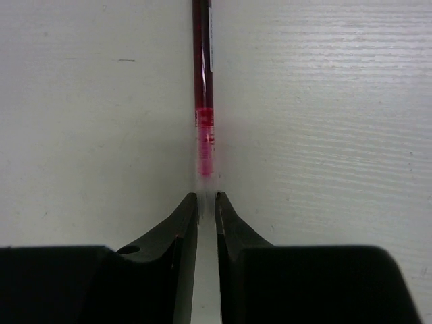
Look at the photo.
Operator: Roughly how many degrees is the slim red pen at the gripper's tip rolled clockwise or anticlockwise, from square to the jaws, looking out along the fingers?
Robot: 0°
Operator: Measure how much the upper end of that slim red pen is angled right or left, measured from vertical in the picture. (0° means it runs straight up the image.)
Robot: left by 1°
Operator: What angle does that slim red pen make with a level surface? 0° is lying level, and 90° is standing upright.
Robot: 1°
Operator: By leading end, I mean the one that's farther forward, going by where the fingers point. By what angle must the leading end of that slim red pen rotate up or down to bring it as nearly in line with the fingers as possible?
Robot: turn it down by 52°
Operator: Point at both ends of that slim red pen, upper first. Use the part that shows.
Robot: 201,0 and 206,217
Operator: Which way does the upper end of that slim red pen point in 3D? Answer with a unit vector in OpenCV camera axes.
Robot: x=-0.02, y=-0.98, z=-0.21
